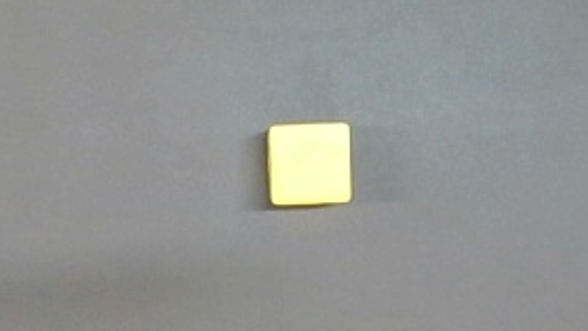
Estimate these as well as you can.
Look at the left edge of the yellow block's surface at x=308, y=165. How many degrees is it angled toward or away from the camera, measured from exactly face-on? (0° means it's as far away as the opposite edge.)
2 deg toward
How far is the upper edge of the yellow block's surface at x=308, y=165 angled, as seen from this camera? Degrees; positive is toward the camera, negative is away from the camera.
-2
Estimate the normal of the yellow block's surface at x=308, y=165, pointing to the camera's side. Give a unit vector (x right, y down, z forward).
[0.01, -0.03, -1.00]
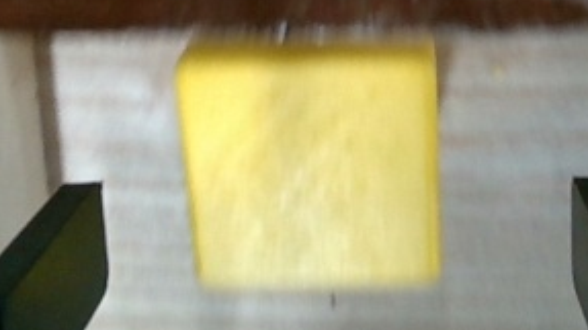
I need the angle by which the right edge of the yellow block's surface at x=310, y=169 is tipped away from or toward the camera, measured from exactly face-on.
7 deg toward
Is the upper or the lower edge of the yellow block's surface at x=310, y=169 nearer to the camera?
Upper
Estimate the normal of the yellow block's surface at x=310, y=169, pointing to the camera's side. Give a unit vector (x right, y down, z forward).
[-0.12, 0.55, -0.83]
